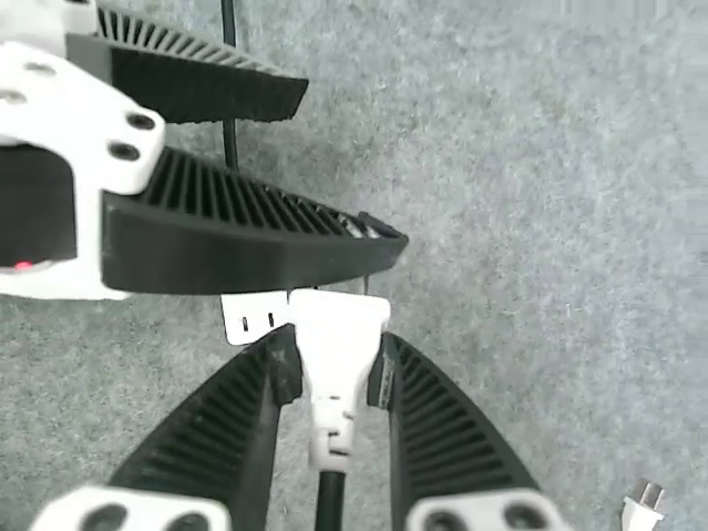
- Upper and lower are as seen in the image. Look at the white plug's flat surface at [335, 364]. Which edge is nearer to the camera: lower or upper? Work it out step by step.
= Normal (right, down, forward): x=0.02, y=-0.36, z=-0.93
Result: the lower edge
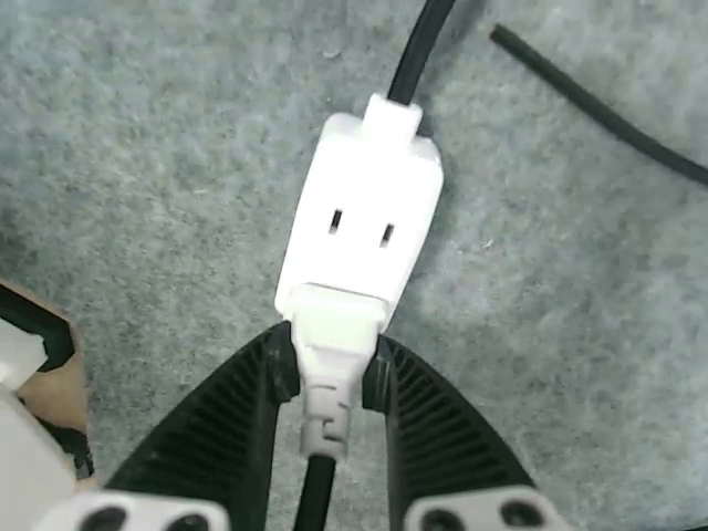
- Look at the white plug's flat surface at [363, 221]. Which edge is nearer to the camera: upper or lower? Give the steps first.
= Normal (right, down, forward): x=-0.12, y=0.44, z=-0.89
Result: the upper edge
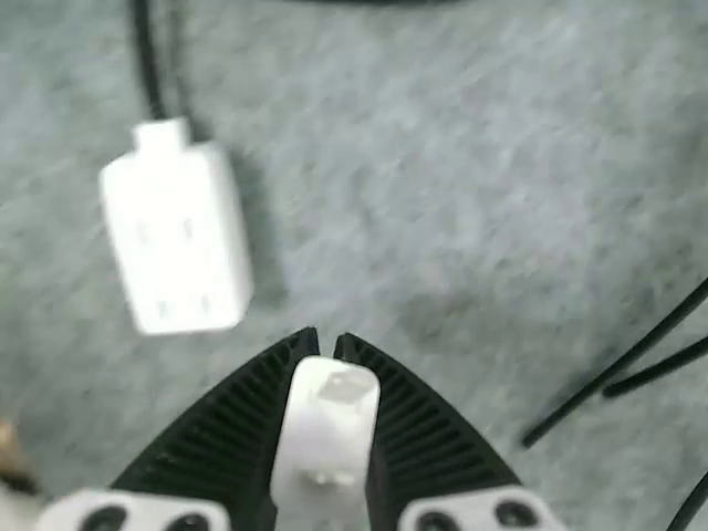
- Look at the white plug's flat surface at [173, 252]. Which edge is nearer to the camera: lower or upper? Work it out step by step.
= Normal (right, down, forward): x=0.01, y=0.41, z=-0.91
Result: the upper edge
